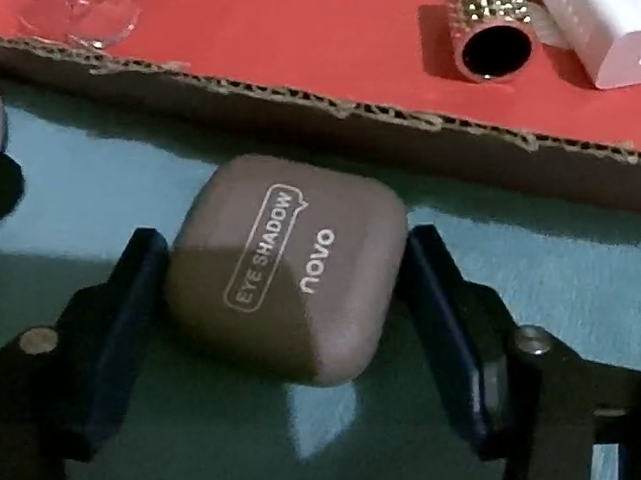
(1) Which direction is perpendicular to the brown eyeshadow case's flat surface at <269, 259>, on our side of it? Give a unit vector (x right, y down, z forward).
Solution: [-0.05, -0.39, -0.92]
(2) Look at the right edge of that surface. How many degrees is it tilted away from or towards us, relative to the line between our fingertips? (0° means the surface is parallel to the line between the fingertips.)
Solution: Towards by 6 degrees
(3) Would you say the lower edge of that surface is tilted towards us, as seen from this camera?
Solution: Yes
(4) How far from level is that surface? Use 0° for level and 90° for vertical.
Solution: 2 degrees
